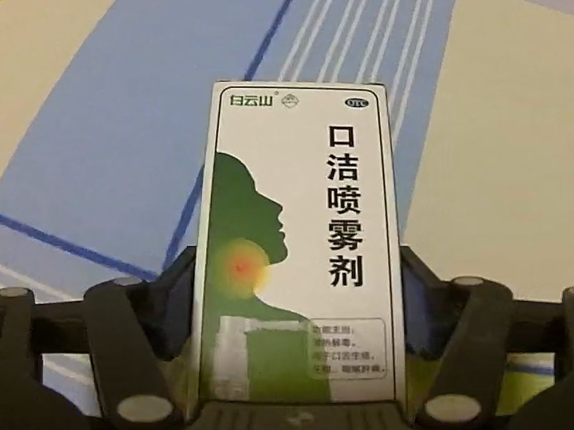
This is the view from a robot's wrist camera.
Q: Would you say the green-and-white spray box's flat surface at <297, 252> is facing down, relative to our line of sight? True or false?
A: False
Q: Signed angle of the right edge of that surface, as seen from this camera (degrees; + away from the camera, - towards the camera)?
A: -1
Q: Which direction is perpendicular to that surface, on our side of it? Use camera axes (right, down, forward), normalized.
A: x=-0.03, y=-0.29, z=-0.96
